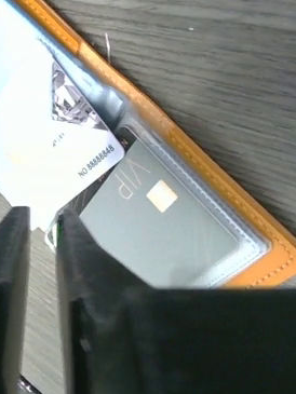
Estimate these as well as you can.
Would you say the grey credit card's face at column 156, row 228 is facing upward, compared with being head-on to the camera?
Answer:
Nope
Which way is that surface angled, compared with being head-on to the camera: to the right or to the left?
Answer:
Left
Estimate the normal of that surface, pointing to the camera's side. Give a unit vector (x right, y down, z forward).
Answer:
(-0.57, 0.45, -0.69)
